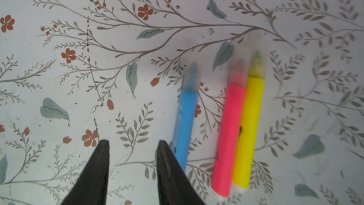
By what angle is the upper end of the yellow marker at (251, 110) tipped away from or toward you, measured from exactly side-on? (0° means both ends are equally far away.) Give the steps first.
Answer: Ends: upper (262, 38); lower (239, 190)
Axis, lower to upper (right, down, forward): x=0.23, y=-0.97, z=-0.07
Result: toward by 1°
